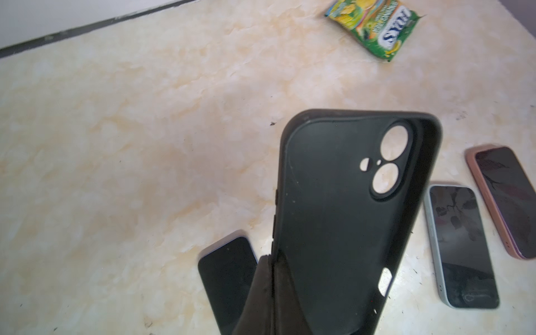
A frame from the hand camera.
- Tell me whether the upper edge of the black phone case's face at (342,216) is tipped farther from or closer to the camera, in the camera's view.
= Closer to the camera
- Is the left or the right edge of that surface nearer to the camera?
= The left edge
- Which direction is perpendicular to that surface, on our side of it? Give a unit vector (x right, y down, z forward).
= [0.21, 0.37, -0.90]
